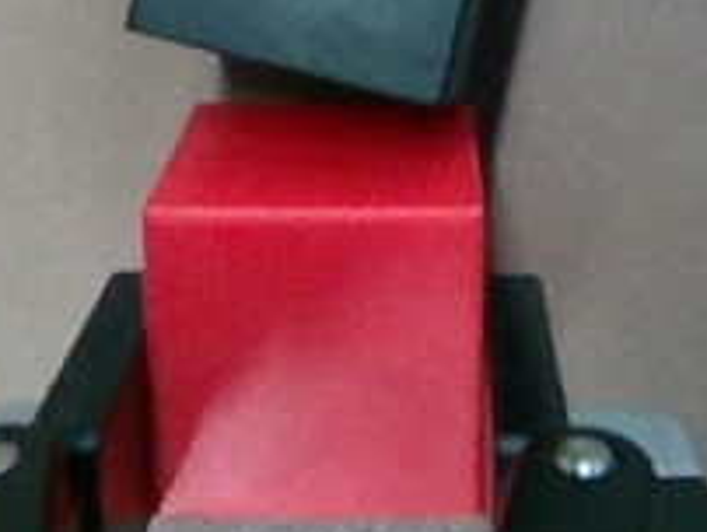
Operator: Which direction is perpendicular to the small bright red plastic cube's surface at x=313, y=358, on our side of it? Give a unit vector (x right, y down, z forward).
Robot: [-0.05, 0.38, -0.93]
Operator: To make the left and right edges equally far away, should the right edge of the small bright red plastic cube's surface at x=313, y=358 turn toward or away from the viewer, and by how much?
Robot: turn it away from the viewer by 5 degrees
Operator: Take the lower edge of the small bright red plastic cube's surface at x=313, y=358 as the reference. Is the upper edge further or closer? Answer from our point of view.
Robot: closer
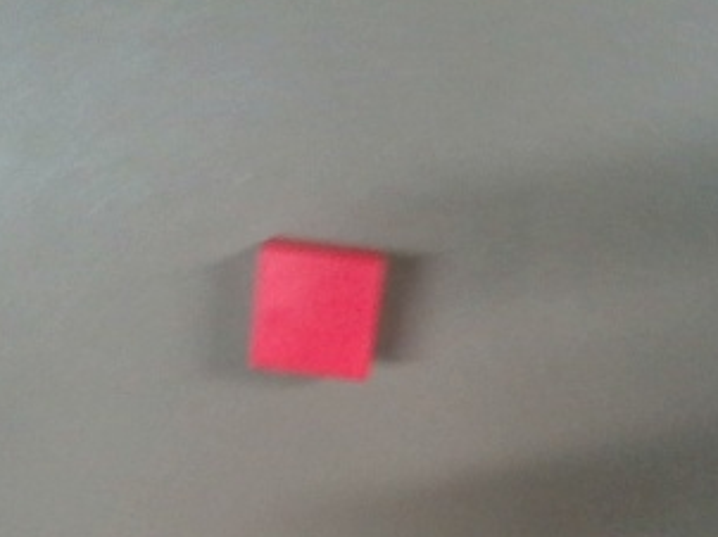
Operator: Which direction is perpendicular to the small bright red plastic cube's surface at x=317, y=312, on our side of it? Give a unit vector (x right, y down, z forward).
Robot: [-0.13, 0.07, -0.99]
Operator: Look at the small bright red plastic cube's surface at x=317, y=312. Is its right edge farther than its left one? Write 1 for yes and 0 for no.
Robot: 0
